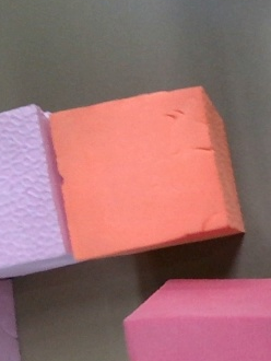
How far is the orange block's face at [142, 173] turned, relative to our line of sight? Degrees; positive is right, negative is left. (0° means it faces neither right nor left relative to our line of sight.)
-17
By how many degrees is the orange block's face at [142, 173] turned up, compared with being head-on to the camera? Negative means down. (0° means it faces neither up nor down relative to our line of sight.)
10
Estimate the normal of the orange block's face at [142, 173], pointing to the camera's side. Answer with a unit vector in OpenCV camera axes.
[-0.31, -0.14, -0.94]
